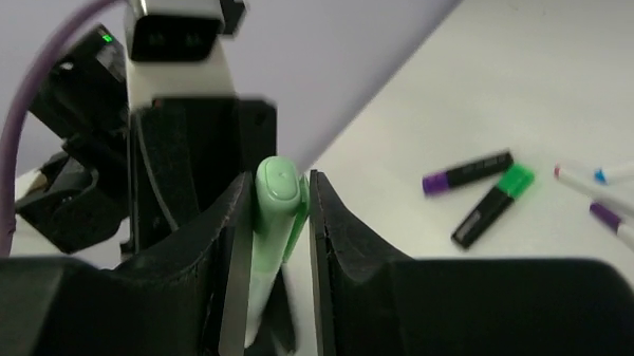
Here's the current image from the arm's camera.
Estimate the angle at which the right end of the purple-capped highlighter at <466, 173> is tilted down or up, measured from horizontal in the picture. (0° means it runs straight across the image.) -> 18° up
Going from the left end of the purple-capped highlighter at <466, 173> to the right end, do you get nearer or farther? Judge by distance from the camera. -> nearer
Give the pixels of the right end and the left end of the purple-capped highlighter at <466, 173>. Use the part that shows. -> <513, 158> and <422, 188>
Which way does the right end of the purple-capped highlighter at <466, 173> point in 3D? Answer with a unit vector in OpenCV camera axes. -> x=0.79, y=-0.31, z=-0.53
